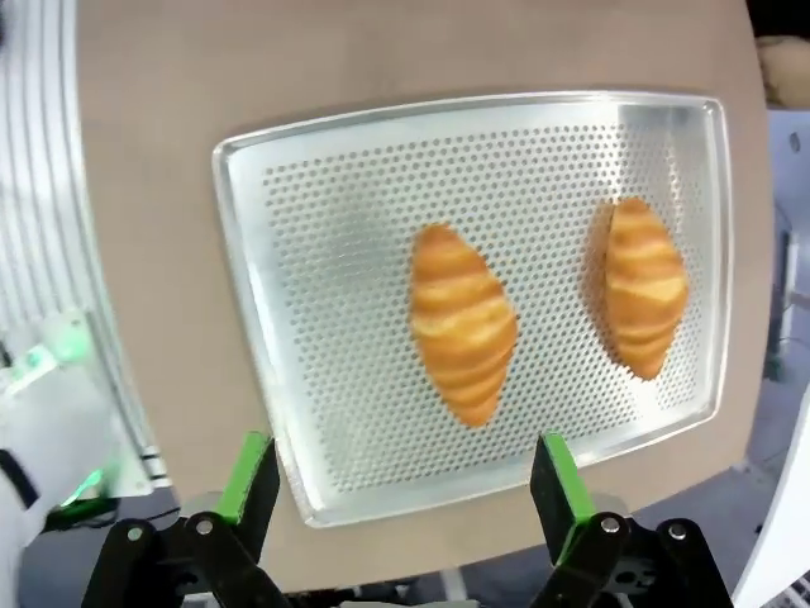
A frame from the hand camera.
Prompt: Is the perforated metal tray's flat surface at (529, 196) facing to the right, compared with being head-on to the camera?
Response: yes

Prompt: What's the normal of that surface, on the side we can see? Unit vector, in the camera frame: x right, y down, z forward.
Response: [0.11, 0.24, -0.96]

